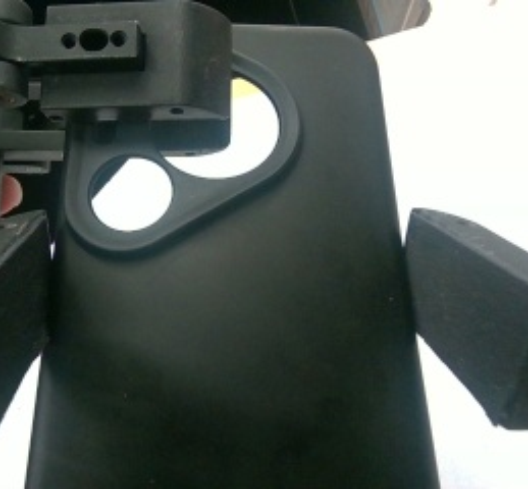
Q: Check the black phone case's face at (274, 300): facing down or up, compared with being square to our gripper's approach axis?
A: up
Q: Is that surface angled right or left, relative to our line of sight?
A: right
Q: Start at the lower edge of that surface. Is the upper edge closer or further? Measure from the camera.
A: further
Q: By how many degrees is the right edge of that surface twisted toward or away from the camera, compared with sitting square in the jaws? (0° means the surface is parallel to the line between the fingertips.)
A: away by 2°
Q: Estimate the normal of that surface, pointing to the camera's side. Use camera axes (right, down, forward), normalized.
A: (0.20, -0.26, -0.94)
